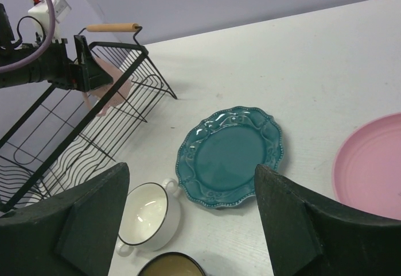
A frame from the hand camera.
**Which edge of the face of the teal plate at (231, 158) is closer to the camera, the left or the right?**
right

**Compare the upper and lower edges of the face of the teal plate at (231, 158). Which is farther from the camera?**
upper

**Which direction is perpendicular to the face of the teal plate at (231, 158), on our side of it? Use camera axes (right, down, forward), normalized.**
[-0.44, -0.54, -0.72]

